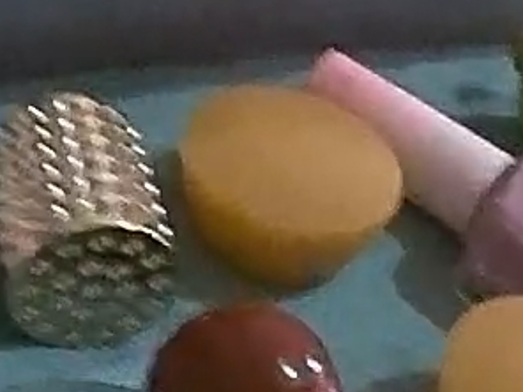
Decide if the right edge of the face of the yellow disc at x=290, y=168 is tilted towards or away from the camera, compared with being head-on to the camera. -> away
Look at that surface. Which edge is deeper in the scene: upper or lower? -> upper
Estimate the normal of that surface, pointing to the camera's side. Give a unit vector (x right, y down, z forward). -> x=0.28, y=-0.71, z=-0.65
